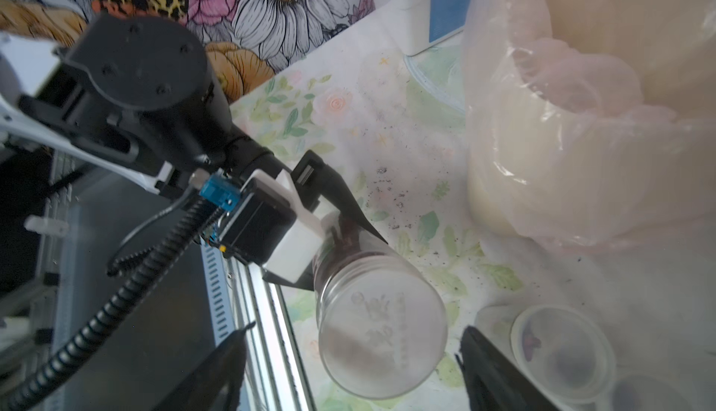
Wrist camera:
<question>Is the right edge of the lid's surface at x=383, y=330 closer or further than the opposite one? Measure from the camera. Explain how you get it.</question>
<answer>Normal (right, down, forward): x=0.15, y=0.17, z=-0.97
Result: Further.</answer>
